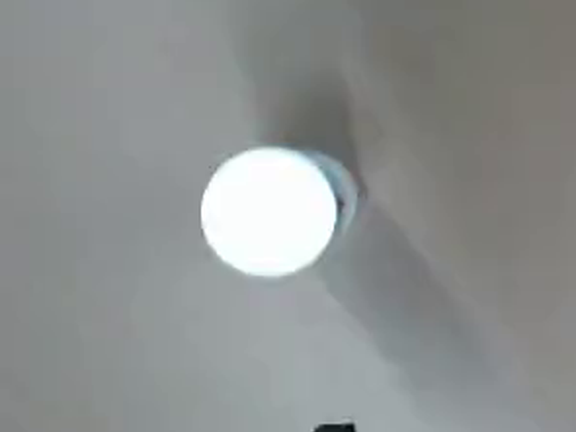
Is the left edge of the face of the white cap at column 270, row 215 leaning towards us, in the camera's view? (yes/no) No.
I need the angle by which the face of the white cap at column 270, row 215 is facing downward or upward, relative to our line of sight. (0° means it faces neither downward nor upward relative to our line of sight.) 5 deg down.
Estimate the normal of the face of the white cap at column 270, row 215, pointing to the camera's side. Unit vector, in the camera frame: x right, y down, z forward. [-0.14, 0.08, -0.99]
